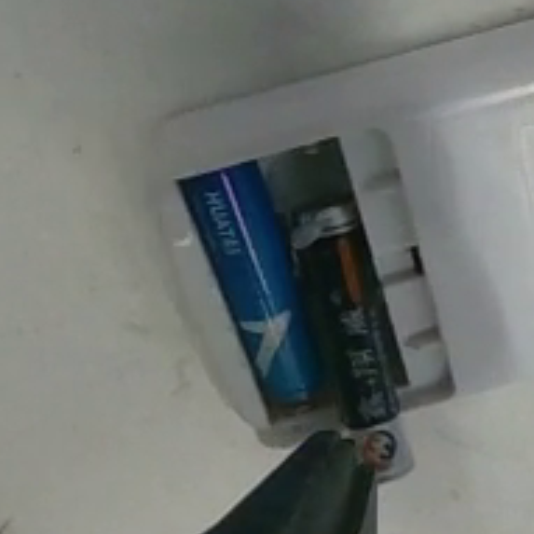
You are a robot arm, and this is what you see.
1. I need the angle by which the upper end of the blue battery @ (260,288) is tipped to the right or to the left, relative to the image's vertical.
19° left
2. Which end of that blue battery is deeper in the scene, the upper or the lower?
lower
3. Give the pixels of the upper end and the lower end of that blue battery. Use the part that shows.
(219,169) and (300,406)
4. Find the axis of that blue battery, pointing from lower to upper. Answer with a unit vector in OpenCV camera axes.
[-0.25, -0.77, -0.59]
